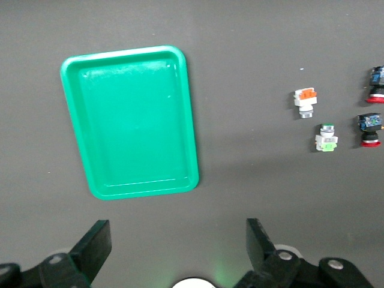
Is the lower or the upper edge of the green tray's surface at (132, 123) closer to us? upper
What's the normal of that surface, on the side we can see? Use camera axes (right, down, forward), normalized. (0.01, 0.26, -0.96)
